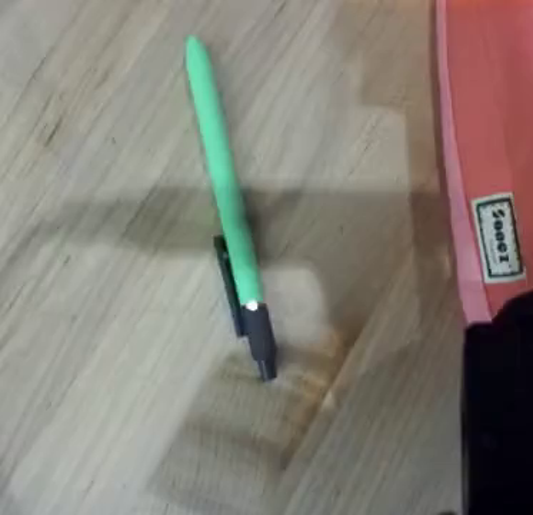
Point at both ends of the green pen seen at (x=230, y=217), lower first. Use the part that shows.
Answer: (x=263, y=381) and (x=194, y=36)
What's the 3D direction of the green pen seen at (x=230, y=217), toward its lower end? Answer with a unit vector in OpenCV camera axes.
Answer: x=0.18, y=0.98, z=-0.05
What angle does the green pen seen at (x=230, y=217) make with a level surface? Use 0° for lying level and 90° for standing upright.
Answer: 1°
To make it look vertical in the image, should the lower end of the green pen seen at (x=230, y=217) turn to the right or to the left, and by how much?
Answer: turn it left by 11°
